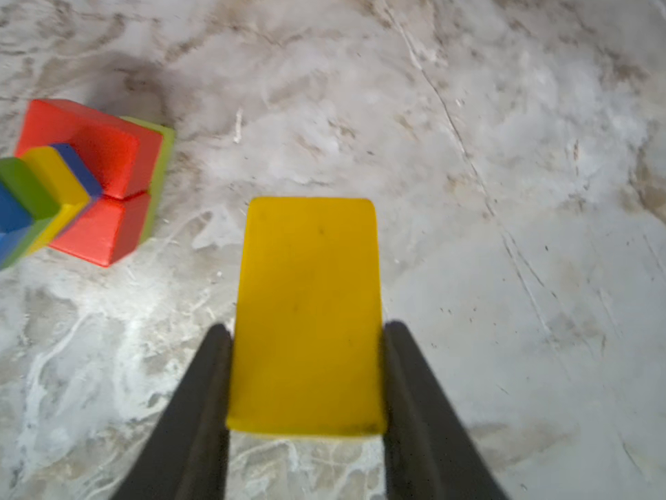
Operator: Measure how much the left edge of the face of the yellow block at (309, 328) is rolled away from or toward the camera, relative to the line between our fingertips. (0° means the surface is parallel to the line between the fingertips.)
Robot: 0 deg
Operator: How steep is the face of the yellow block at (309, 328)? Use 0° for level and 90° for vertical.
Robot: 36 deg
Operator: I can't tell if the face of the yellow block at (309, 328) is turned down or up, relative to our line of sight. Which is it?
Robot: up
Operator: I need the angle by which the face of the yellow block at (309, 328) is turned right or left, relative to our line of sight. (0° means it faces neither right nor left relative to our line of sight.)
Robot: 0 deg
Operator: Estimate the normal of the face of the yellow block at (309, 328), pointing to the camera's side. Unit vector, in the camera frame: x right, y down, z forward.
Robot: (0.05, -0.34, -0.94)
